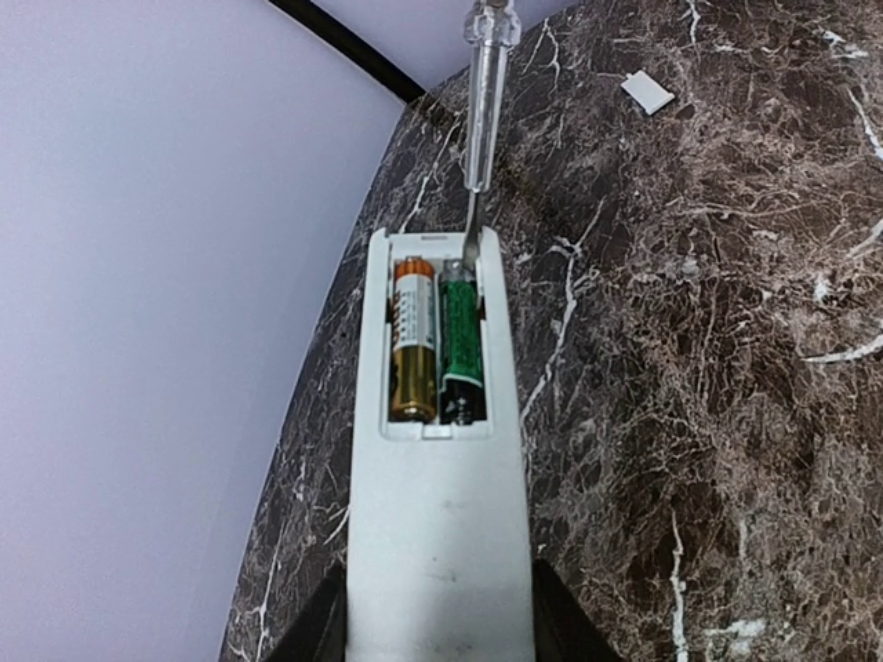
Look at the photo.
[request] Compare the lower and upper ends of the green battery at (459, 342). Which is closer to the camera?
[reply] lower
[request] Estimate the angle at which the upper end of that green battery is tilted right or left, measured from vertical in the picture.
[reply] left by 2°
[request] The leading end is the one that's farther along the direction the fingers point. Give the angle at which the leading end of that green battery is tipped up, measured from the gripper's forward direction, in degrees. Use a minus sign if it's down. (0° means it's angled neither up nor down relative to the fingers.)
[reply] 32
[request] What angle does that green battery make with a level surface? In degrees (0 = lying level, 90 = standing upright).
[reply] 1°
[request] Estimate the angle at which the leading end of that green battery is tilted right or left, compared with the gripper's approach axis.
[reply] right by 1°
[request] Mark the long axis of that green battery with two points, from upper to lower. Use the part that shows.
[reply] (456, 259) and (461, 424)
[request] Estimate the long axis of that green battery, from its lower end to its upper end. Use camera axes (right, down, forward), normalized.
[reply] [-0.01, -0.83, 0.56]
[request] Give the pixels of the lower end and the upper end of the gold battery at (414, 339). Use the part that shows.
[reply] (414, 421) and (414, 258)
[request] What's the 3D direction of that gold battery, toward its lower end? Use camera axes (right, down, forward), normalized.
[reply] [0.03, 0.83, -0.55]
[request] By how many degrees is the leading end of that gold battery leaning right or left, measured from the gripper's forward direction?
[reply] left by 1°
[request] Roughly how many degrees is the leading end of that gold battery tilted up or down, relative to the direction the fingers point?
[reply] up by 33°
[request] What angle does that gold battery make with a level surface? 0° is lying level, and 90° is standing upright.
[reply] 3°
